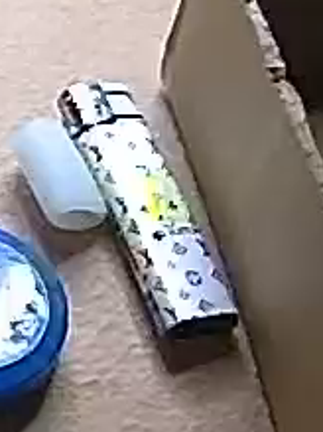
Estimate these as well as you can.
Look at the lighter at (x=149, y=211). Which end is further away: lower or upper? upper
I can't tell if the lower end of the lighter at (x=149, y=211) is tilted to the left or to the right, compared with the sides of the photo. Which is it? right
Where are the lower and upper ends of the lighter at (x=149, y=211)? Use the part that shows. (x=213, y=345) and (x=81, y=78)
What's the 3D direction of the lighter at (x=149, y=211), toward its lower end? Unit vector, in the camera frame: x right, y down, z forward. x=0.40, y=0.77, z=-0.49
